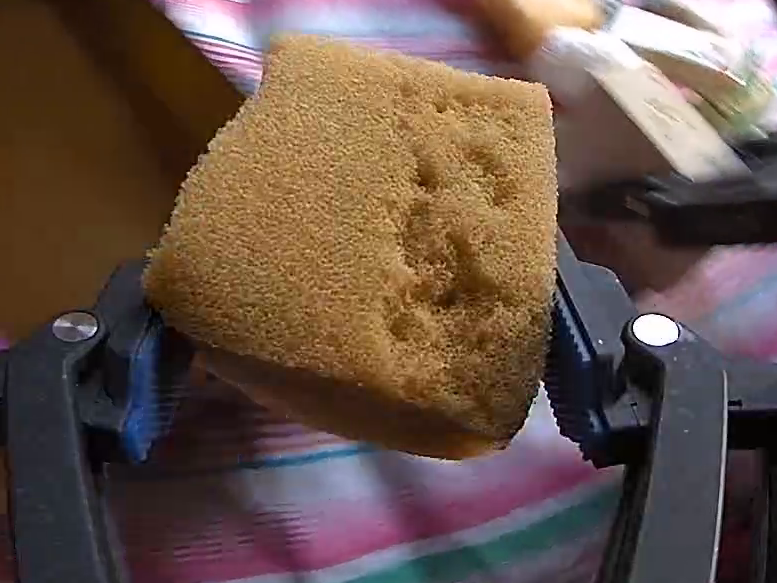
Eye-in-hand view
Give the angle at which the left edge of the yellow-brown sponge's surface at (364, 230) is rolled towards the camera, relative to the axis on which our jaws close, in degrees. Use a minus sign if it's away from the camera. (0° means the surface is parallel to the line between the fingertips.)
5
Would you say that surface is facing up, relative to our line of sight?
yes
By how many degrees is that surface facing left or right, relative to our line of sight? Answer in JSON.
{"direction": "right", "degrees": 6}
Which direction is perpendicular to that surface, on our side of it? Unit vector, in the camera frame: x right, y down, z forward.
x=0.14, y=-0.30, z=-0.94
